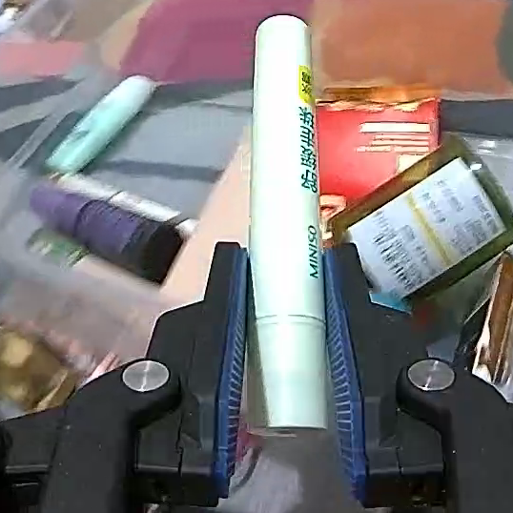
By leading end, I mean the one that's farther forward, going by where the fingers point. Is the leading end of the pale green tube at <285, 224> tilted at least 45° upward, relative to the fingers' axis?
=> No.
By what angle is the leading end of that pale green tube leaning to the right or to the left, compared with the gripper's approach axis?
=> 2° left.
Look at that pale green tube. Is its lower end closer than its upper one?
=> Yes.
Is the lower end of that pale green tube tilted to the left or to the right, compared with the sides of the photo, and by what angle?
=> 2° right.
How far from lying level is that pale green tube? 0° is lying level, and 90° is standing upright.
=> 9°.
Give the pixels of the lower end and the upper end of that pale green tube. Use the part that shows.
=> <293, 430> and <277, 15>
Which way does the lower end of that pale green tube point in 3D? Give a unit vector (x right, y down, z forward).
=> (0.01, 0.88, -0.48)
